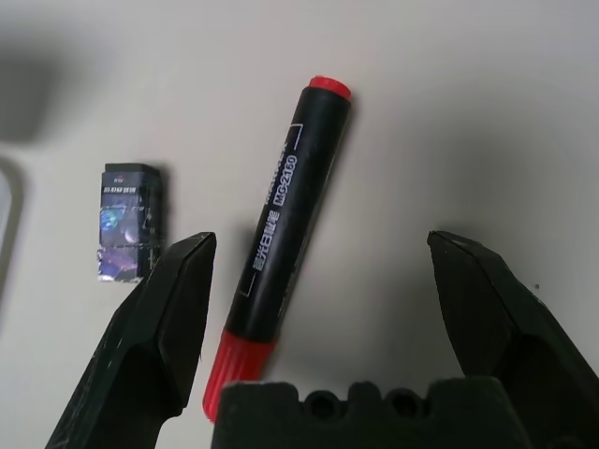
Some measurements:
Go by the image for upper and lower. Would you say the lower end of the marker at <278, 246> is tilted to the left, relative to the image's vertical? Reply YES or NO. YES
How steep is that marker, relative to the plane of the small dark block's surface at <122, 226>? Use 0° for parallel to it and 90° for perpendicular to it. 3°
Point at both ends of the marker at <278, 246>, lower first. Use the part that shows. <219, 425> and <333, 79>
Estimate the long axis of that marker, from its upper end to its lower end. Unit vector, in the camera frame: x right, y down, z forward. [-0.31, 0.95, -0.01]
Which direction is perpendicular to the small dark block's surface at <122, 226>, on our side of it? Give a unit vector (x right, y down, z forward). [0.03, -0.06, -1.00]
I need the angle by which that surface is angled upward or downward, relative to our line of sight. up by 4°
